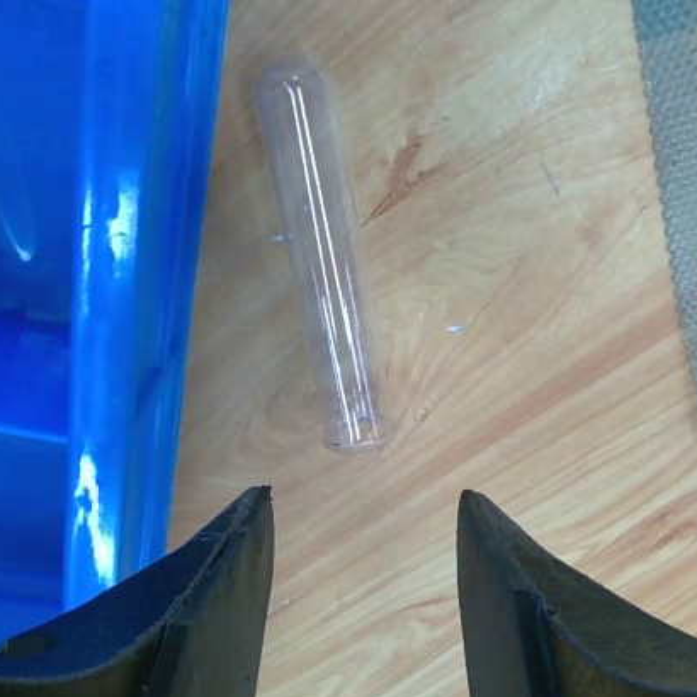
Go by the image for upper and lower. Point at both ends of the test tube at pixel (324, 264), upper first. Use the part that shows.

(284, 58) and (360, 451)

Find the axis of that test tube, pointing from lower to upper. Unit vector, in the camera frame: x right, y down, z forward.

[-0.17, -0.93, -0.32]

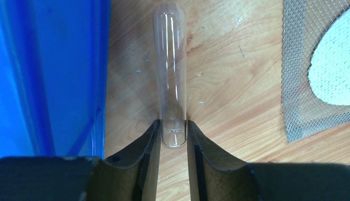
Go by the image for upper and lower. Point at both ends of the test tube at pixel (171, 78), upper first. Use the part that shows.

(168, 1) and (173, 148)

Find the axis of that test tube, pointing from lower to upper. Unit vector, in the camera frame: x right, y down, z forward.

[-0.02, -0.89, -0.46]

